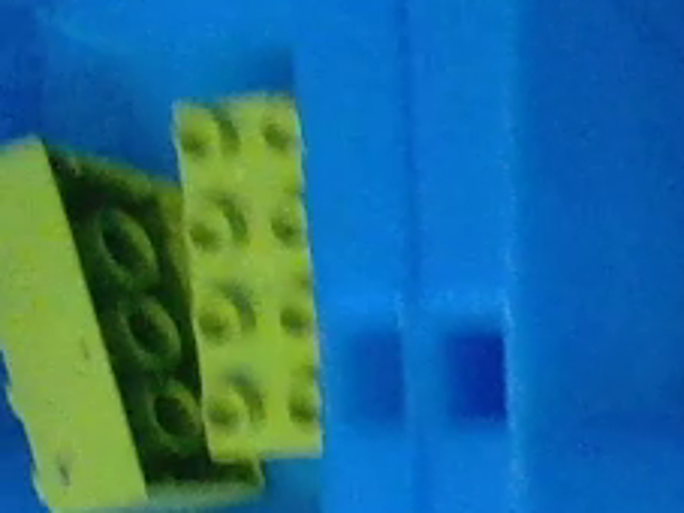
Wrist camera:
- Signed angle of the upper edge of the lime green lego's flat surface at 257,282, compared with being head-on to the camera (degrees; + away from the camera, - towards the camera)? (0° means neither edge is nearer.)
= 6
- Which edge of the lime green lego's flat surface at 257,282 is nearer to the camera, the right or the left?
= The right edge.
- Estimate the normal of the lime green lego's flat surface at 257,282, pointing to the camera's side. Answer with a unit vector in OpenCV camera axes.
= [-0.56, -0.10, -0.82]
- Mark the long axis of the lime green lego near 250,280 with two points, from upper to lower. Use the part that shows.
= 232,90 and 266,457
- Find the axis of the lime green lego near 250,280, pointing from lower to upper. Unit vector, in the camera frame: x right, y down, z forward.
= [-0.02, -0.99, 0.14]
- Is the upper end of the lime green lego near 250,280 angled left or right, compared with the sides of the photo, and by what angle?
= 5 deg left.
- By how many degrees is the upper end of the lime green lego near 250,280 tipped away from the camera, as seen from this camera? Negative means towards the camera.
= 7
